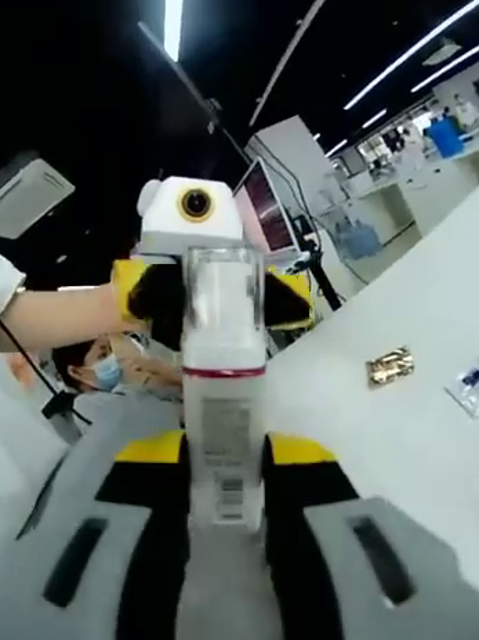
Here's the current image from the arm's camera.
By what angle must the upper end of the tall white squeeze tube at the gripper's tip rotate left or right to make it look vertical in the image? Turn it 1° right
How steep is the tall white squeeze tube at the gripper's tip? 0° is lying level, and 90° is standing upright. 56°
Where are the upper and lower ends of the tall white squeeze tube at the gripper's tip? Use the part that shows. x=222, y=248 and x=229, y=532
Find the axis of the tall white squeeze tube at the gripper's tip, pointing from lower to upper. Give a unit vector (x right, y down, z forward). (-0.02, -1.00, 0.04)
